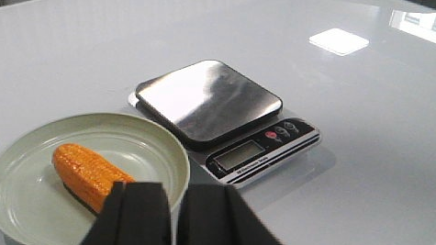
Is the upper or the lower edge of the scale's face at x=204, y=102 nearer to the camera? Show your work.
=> Normal (right, down, forward): [0.06, -0.80, -0.59]
Result: Lower.
